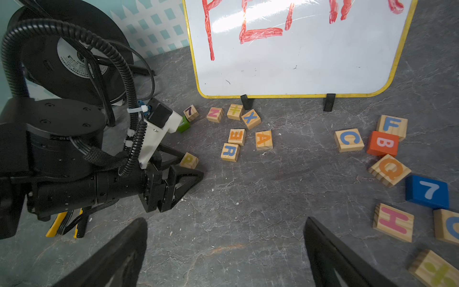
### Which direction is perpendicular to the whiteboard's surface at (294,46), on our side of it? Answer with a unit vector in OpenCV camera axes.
(-0.37, 0.46, -0.81)

